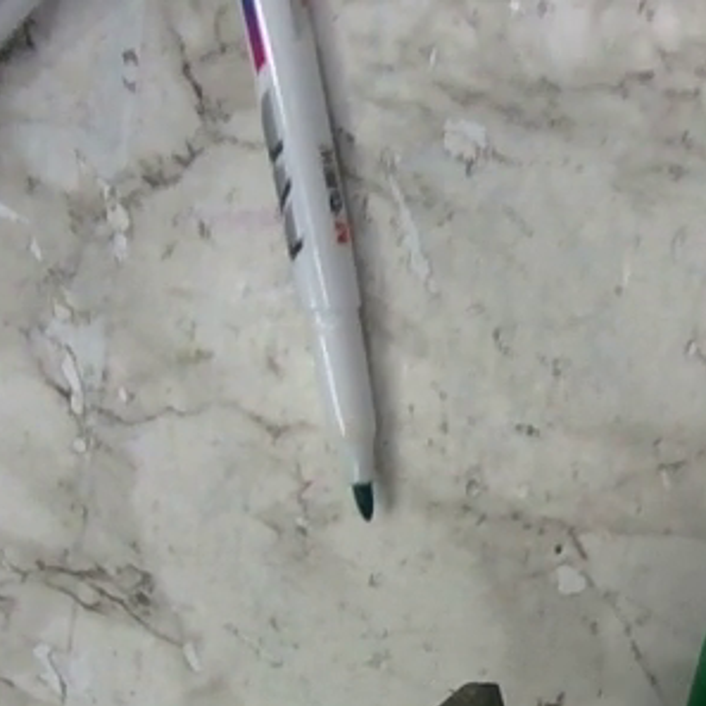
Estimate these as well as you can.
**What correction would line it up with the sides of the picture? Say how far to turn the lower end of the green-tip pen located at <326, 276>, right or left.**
turn it 11 degrees left

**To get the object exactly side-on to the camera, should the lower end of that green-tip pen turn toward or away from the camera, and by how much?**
0 degrees

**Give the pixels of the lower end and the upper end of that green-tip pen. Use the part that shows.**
<373, 516> and <273, 0>

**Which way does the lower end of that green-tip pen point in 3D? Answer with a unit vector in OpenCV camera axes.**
[0.16, 0.99, 0.06]

